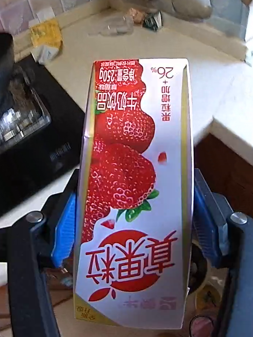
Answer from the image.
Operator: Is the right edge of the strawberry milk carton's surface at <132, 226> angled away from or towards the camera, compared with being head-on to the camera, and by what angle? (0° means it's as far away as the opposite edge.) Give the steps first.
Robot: Normal (right, down, forward): [-0.13, -0.22, -0.97]
Result: Towards the camera by 6°
